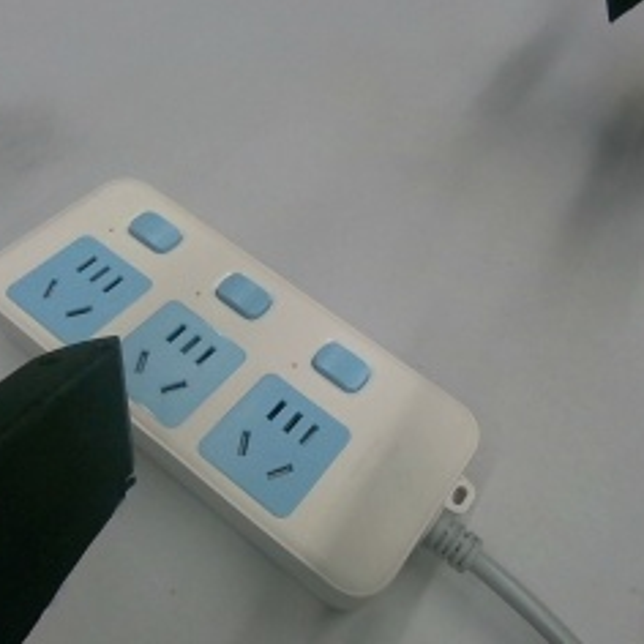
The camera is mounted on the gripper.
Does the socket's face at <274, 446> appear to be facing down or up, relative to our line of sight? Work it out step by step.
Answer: Normal (right, down, forward): x=0.09, y=-0.55, z=-0.83
Result: Up
